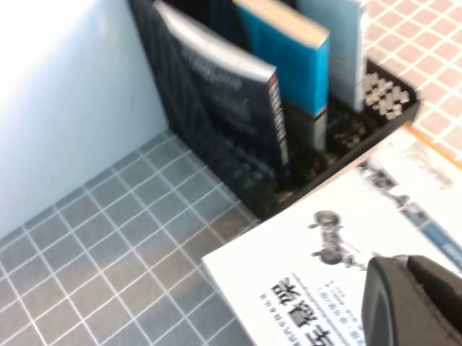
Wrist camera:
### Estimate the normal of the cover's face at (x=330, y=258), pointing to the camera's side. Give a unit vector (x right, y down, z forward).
(-0.08, -0.61, -0.79)

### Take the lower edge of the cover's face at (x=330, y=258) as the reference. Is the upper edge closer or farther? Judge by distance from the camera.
Farther.

